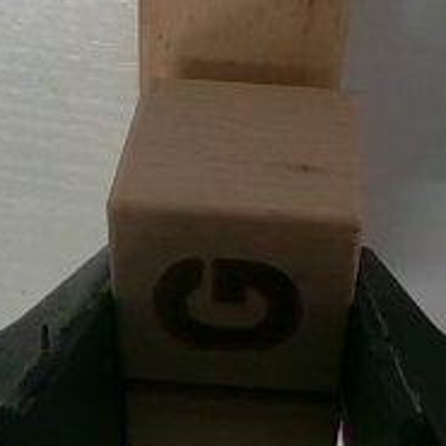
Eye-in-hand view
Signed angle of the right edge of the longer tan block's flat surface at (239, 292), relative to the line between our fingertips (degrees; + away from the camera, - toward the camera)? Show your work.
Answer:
Normal (right, down, forward): (-0.09, 0.59, -0.80)
Line between the fingertips: (1.00, 0.00, -0.06)
Result: -2
